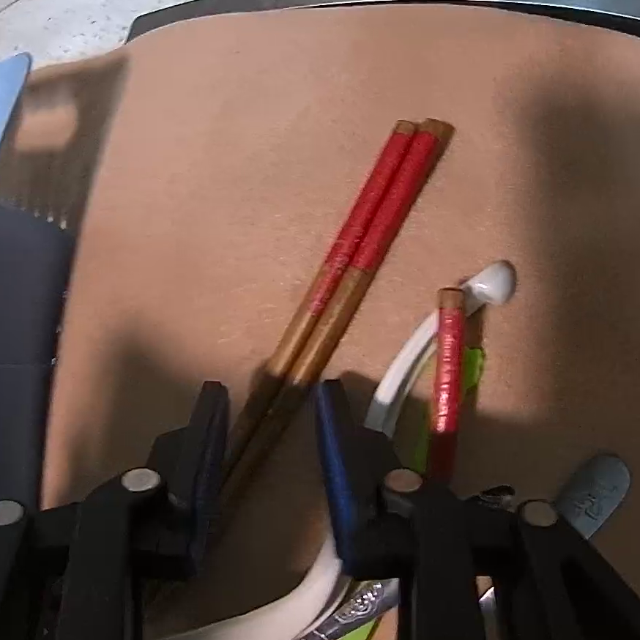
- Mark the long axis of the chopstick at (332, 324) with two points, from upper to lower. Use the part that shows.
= (441, 120) and (210, 521)
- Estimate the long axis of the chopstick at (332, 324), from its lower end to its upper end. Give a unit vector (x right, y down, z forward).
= (0.49, -0.86, -0.17)
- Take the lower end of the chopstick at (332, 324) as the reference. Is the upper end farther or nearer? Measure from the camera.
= Nearer
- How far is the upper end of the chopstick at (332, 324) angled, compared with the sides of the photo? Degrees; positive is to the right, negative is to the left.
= 30
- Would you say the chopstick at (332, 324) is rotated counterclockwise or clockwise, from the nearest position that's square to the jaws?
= CW
